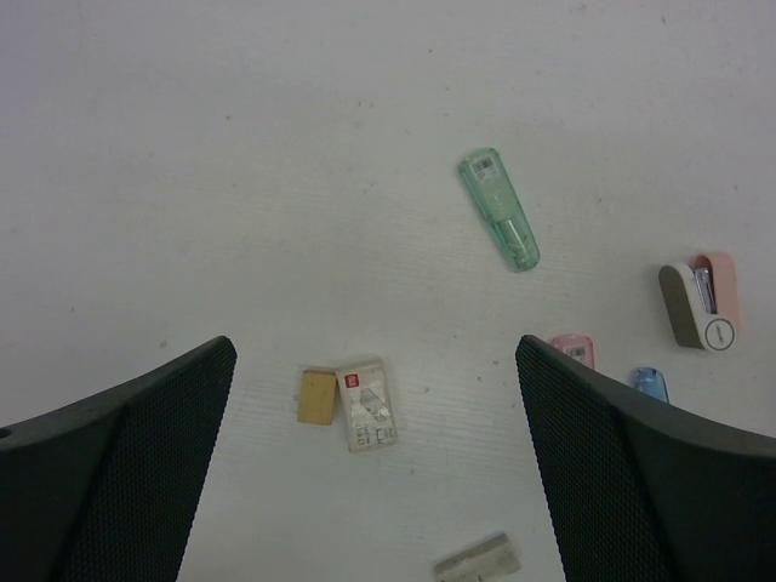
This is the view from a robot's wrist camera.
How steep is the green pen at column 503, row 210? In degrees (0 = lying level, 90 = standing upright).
3°
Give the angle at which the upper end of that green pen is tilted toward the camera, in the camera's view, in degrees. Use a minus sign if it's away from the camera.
1
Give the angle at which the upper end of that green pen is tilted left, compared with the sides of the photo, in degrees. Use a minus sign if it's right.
25
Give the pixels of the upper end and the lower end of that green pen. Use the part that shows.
column 474, row 151 and column 530, row 269
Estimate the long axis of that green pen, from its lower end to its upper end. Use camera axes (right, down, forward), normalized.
(-0.45, -0.89, -0.06)
